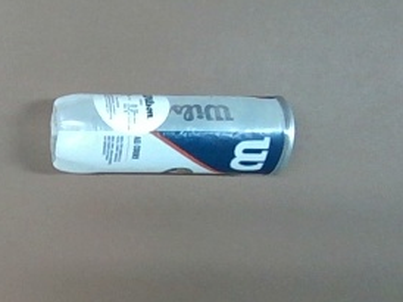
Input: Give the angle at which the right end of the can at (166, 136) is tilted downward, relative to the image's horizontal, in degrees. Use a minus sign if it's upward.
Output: 0
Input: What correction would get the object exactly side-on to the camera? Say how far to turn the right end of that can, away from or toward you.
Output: Turn it 16° toward me.
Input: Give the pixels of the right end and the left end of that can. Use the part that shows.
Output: (294, 135) and (52, 136)
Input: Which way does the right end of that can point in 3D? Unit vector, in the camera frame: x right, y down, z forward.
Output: x=0.95, y=0.01, z=0.33
